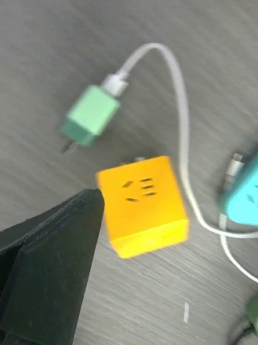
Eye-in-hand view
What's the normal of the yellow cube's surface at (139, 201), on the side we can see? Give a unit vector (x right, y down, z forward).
x=-0.08, y=-0.47, z=-0.88
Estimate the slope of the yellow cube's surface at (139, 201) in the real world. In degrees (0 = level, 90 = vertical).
41°.
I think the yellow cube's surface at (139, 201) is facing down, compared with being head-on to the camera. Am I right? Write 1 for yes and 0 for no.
0
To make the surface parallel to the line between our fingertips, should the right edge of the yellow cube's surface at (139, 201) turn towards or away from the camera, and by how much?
Turn it 6° towards the camera.
